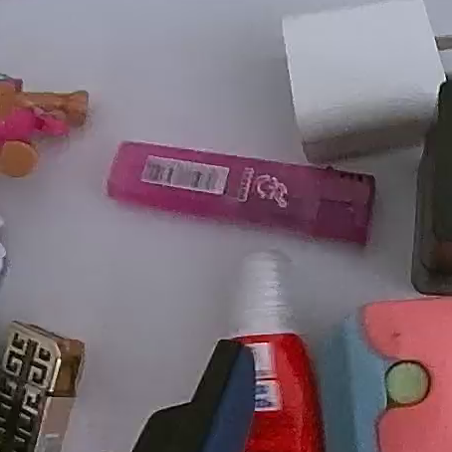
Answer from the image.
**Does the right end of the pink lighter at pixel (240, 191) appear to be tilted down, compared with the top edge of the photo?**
yes

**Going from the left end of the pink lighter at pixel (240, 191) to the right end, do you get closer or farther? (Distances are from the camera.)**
closer

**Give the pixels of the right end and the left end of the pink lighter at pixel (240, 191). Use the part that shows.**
(371, 214) and (109, 167)

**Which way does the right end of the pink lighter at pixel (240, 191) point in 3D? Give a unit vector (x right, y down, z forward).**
(0.93, 0.18, -0.31)

